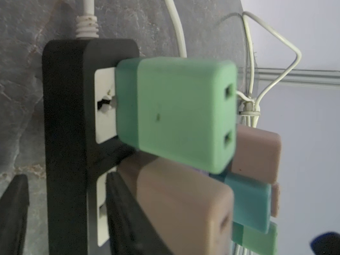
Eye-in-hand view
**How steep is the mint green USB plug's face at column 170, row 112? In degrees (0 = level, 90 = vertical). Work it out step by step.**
Normal (right, down, forward): (-0.36, 0.30, -0.88)
Up: (0.91, 0.18, -0.37)
Result: 87 degrees

